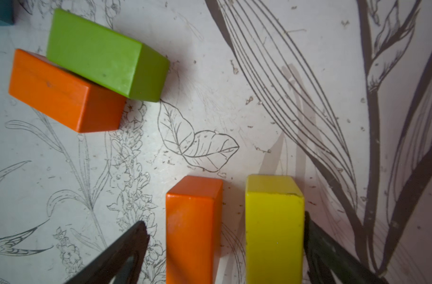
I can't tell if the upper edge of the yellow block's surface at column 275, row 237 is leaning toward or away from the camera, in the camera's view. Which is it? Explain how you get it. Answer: Normal (right, down, forward): (-0.24, 0.12, -0.96)
Result: toward
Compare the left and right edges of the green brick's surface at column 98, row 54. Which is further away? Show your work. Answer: Normal (right, down, forward): (-0.21, 0.12, -0.97)
Result: left
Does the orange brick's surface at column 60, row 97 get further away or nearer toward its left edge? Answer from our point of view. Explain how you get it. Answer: Normal (right, down, forward): (-0.22, 0.12, -0.97)
Result: further away
